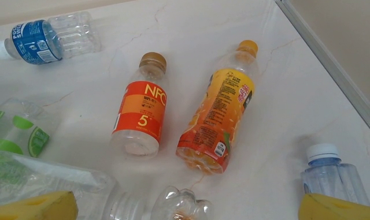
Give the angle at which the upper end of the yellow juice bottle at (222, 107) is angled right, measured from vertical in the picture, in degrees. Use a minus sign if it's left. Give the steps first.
Ends: upper (251, 40); lower (196, 170)
Result: 23

